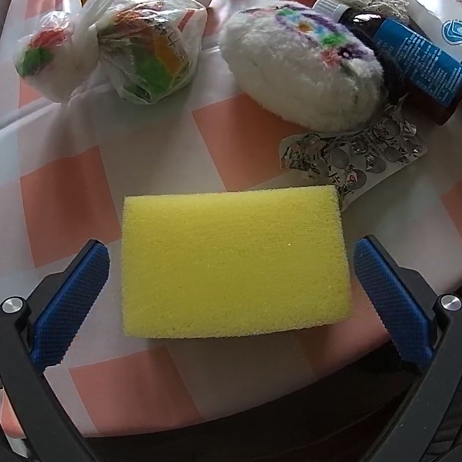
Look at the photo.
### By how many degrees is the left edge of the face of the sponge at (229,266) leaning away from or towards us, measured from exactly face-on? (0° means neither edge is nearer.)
0°.

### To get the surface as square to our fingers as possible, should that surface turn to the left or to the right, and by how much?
Turn it 1° to the right.

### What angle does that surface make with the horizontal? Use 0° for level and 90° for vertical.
2°.

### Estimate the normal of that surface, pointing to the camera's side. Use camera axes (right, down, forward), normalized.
[0.00, -0.18, -0.98]

